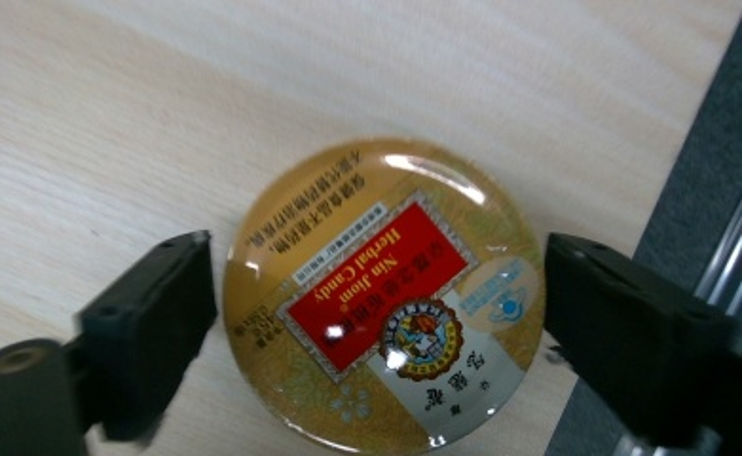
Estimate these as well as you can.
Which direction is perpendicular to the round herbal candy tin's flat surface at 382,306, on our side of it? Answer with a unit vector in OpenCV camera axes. (0.11, 0.03, -0.99)
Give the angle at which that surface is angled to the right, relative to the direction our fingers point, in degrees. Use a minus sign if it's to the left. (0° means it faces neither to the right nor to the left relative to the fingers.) 2
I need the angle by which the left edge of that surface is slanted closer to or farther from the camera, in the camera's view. closer by 8°
